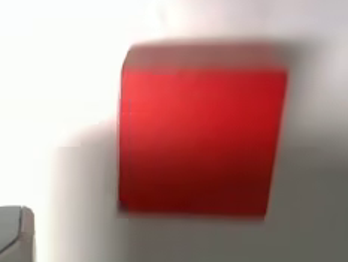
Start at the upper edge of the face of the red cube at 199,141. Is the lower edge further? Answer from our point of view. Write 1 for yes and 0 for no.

1

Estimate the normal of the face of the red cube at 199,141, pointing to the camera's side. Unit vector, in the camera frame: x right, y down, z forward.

[-0.01, 0.26, -0.97]

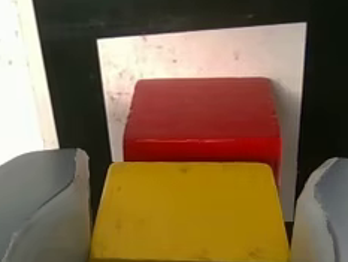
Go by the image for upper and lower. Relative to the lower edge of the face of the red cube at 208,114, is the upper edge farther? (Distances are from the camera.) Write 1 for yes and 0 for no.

1

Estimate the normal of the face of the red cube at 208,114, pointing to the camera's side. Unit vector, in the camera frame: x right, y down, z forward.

[-0.02, -0.89, -0.46]

